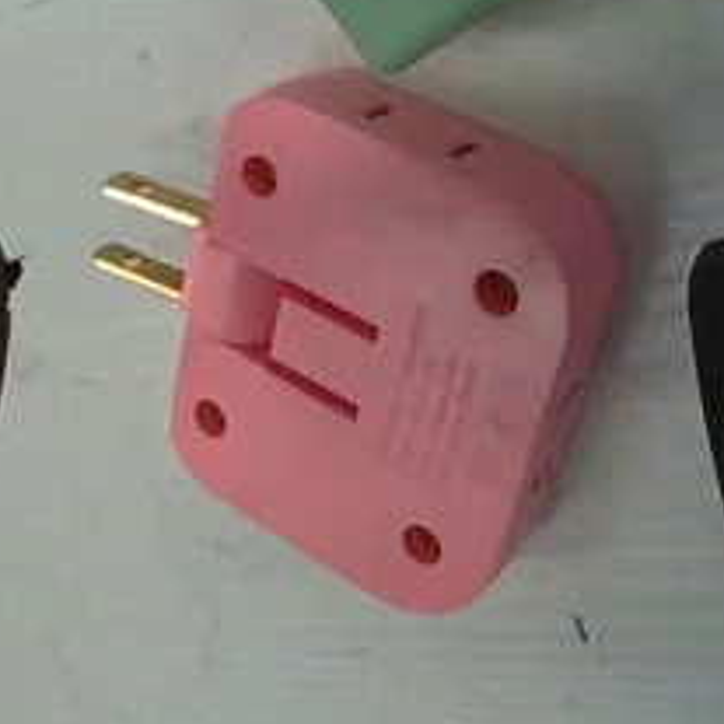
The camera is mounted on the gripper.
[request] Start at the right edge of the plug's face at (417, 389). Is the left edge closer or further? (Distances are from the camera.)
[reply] further
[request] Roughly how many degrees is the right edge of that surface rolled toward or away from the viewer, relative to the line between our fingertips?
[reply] toward the viewer by 31°
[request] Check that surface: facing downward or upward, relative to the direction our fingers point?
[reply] upward
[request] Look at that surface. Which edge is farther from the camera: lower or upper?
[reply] the lower edge
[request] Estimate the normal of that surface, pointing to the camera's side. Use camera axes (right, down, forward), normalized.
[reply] x=-0.52, y=0.38, z=-0.77
